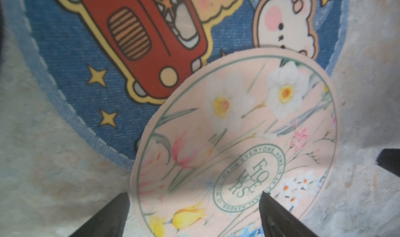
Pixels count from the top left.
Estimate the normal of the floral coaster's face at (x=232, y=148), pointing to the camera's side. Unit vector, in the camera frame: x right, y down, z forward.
[0.25, 0.33, -0.91]
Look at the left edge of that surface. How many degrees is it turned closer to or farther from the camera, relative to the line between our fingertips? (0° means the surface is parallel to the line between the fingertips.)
closer by 13°
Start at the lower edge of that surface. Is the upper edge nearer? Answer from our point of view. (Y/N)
Y
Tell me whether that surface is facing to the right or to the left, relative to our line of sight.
right
